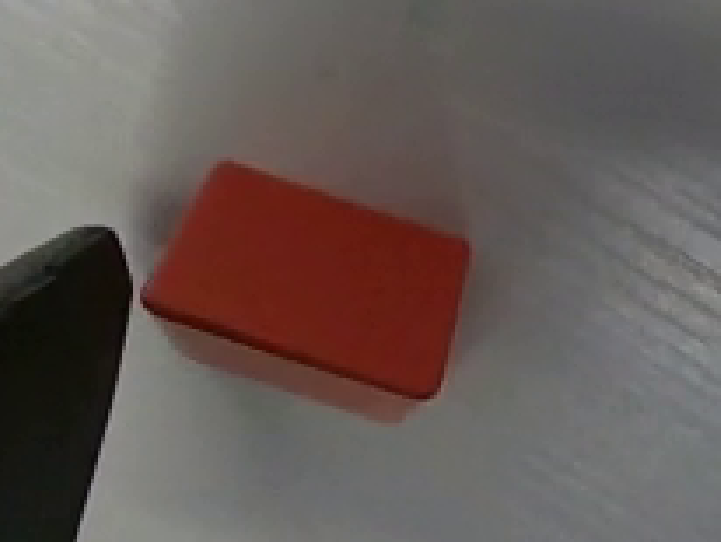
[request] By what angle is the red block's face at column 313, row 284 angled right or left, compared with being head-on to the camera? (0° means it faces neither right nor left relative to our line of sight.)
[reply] 11° right
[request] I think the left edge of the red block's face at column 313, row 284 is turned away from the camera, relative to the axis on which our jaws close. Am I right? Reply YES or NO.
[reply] NO
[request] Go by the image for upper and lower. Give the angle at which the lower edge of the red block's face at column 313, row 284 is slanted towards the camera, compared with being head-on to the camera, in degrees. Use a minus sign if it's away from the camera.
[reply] 32
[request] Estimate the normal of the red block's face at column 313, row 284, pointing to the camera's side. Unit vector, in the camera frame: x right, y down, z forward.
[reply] (0.18, -0.54, -0.82)
